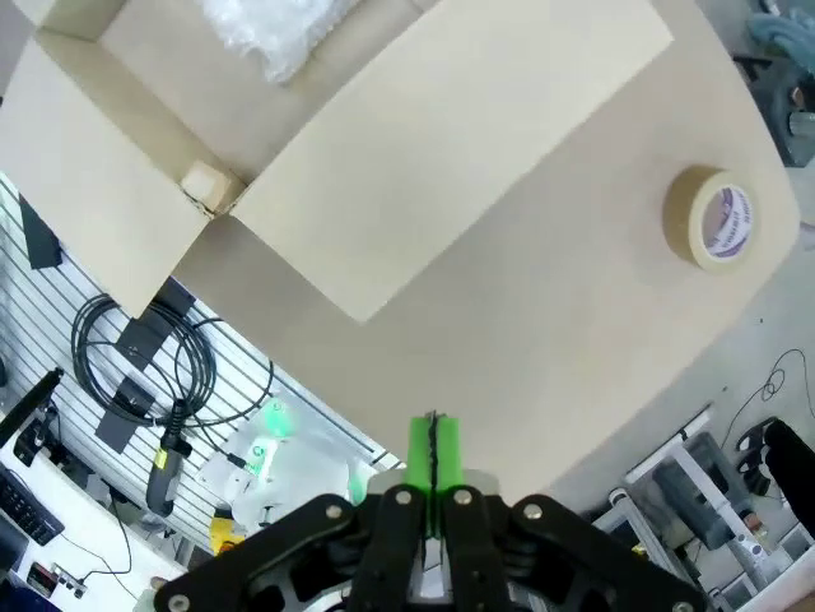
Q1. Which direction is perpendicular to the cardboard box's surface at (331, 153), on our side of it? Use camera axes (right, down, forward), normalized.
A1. [0.07, 0.38, -0.92]

